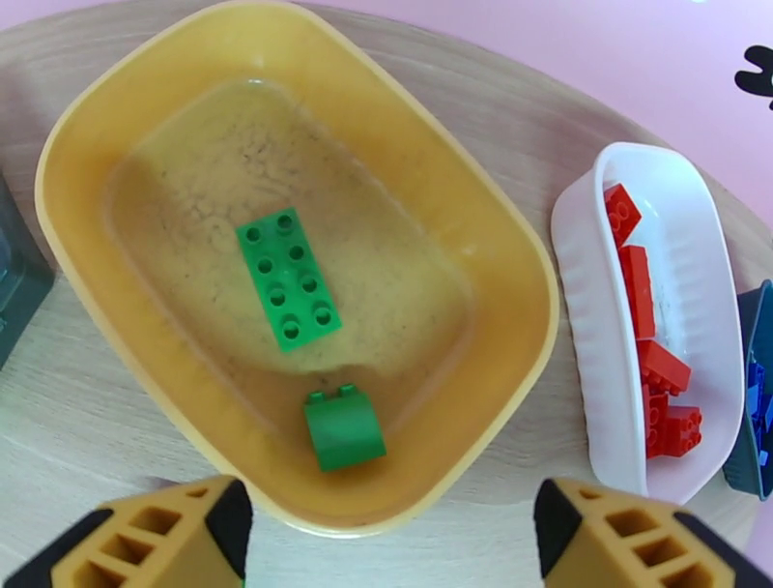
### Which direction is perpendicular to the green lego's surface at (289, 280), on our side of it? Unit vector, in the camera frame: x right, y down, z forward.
x=0.20, y=-0.16, z=-0.97

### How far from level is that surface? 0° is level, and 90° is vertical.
3 degrees

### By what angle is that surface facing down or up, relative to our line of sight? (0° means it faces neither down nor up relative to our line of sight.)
up by 11 degrees

